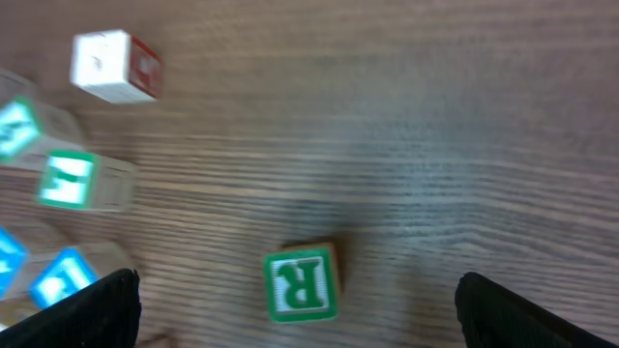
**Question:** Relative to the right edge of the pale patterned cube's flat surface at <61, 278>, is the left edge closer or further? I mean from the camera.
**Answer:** further

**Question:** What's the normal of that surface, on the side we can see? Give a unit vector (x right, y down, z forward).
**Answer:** [-0.14, -0.15, -0.98]

